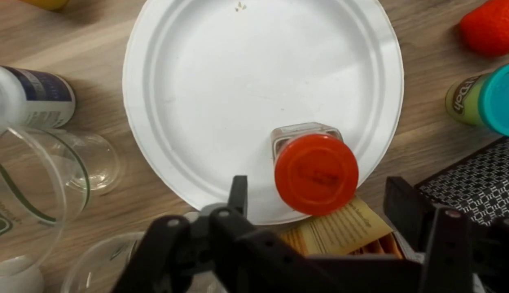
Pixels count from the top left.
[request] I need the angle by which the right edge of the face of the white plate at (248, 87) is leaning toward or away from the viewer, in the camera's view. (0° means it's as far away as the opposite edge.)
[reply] Toward by 2°
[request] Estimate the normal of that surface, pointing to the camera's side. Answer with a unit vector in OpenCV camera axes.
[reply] (-0.02, 0.14, -0.99)
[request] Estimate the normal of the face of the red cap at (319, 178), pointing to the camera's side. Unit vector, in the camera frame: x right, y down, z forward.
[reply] (-0.05, 0.19, -0.98)
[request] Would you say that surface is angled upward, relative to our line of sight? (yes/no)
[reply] No
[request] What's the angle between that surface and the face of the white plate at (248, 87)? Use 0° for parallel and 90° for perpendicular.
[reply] 4°
